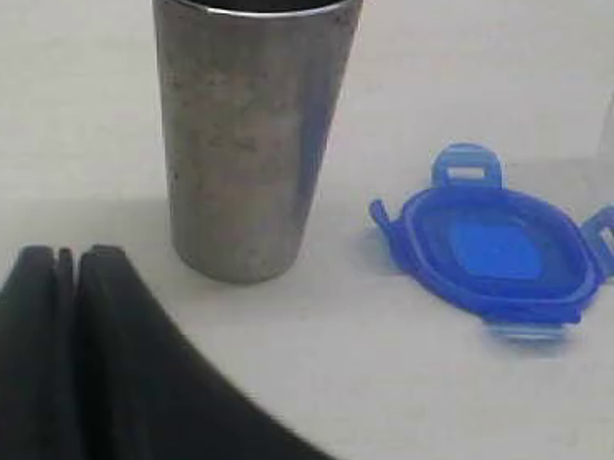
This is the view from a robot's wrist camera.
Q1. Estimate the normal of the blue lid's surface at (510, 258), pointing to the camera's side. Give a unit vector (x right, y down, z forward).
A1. [0.10, -0.77, -0.63]

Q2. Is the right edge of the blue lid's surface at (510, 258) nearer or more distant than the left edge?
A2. more distant

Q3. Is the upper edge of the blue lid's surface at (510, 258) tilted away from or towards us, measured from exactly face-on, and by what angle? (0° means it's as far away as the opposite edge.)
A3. away by 51°

